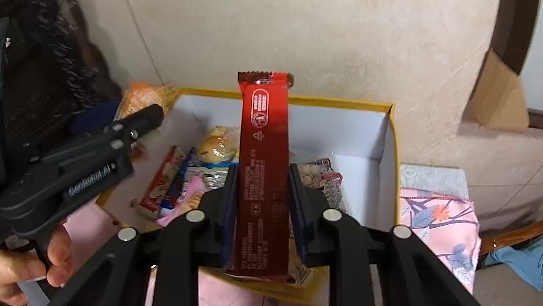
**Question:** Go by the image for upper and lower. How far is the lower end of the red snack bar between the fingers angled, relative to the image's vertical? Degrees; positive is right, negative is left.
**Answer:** -2

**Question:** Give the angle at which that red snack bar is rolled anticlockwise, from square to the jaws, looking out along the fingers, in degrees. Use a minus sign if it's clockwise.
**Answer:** -3

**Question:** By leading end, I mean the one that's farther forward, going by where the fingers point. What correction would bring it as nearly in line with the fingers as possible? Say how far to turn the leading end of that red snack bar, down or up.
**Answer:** turn it 46 degrees down

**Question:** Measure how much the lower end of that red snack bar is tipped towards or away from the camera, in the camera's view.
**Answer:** 17 degrees towards

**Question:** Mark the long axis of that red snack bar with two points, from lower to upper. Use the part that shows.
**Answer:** (259, 276) and (267, 72)

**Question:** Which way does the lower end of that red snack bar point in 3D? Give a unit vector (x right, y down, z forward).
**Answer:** x=-0.02, y=0.94, z=-0.33

